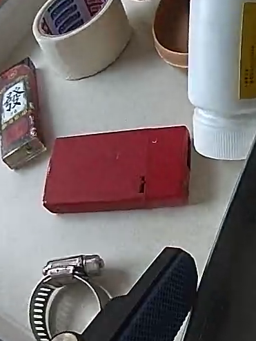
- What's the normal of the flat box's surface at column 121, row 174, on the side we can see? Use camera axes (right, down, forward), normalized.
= (-0.37, -0.44, -0.81)
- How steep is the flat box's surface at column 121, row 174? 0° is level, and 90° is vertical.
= 3 deg.
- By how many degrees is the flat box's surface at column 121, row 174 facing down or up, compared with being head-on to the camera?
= 28 deg up.
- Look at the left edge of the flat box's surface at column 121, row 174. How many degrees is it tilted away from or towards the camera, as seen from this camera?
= 25 deg away from the camera.
